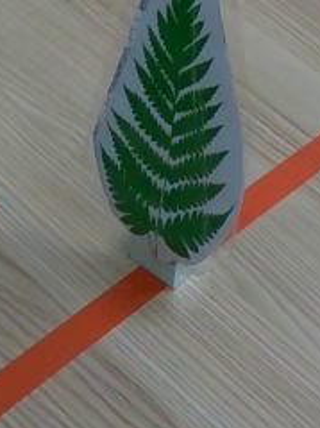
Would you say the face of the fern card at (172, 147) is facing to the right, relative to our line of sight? No.
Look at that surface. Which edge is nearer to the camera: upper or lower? The upper edge.
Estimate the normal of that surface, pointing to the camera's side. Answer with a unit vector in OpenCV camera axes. x=-0.59, y=0.37, z=-0.72
